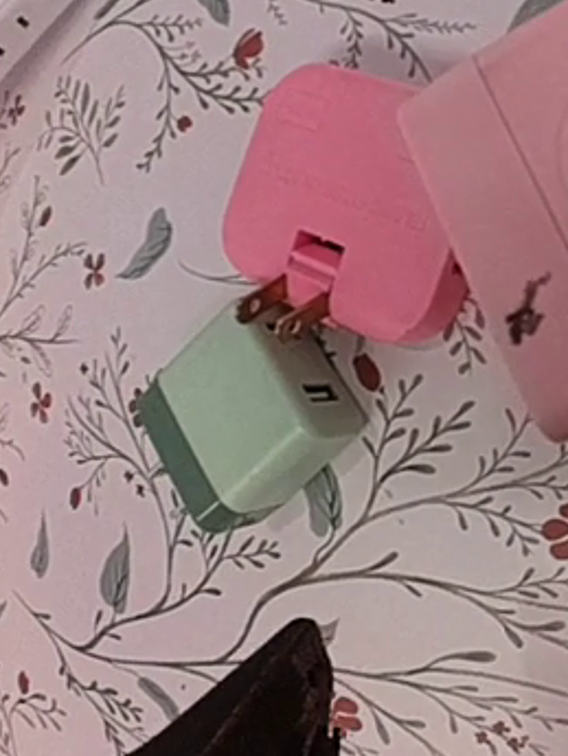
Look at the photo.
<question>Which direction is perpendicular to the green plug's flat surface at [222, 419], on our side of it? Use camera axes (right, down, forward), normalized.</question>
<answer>(-0.58, 0.01, -0.81)</answer>
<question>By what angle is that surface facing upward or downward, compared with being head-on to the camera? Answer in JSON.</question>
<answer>{"direction": "down", "degrees": 4}</answer>
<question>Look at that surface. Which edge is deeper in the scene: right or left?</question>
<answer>the left edge</answer>
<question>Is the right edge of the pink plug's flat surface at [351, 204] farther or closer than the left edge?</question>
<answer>closer</answer>
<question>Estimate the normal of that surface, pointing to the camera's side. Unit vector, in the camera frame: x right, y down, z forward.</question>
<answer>(-0.62, 0.04, -0.79)</answer>
